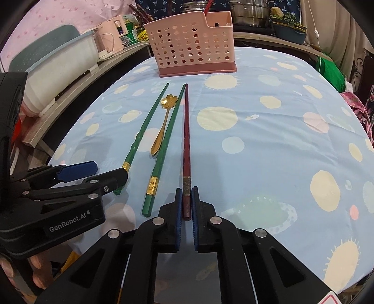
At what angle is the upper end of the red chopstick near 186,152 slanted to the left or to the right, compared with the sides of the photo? 0 degrees
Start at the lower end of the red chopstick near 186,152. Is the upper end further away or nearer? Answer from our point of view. further away
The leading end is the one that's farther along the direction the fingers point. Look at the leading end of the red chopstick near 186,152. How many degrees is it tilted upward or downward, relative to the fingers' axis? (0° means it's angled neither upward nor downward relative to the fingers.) 38 degrees up
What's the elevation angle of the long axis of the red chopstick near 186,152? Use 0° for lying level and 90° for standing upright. 1 degree
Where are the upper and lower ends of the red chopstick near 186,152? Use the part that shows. 186,83 and 186,220
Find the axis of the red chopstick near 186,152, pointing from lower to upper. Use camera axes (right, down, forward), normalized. [0.00, -0.77, 0.64]
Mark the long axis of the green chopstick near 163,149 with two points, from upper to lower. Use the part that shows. 184,84 and 145,216
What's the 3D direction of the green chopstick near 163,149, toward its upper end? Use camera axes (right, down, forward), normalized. [0.13, -0.78, 0.61]
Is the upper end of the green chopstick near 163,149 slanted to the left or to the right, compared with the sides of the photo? right
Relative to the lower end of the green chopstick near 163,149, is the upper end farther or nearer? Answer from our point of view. farther
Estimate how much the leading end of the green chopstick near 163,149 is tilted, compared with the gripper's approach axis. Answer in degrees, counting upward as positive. 39
